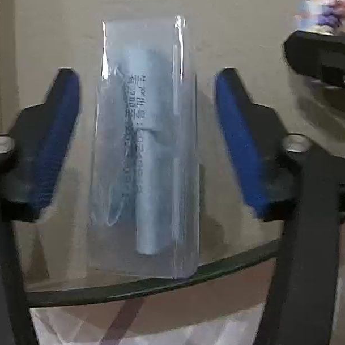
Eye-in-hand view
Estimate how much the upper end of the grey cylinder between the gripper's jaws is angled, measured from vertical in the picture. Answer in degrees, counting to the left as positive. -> 3
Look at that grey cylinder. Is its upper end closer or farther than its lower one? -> farther
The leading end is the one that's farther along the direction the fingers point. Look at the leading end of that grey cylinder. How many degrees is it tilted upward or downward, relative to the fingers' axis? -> 35° upward
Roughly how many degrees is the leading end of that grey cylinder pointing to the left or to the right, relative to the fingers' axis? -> 3° to the left
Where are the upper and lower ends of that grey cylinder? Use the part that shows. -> (146, 46) and (157, 254)
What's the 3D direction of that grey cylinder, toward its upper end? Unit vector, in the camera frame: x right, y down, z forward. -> x=-0.08, y=-0.99, z=0.15
